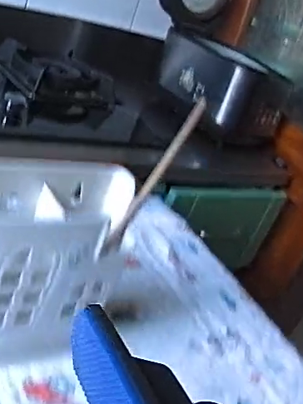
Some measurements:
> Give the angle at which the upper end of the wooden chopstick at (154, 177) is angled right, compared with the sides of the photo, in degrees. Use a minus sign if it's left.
34
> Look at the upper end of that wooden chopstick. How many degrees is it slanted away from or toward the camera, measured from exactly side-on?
11° away from the camera
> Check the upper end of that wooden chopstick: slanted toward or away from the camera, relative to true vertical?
away from the camera
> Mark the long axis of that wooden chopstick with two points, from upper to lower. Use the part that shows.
(205, 98) and (100, 254)
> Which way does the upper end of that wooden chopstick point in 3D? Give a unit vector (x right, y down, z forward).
x=0.57, y=-0.81, z=0.15
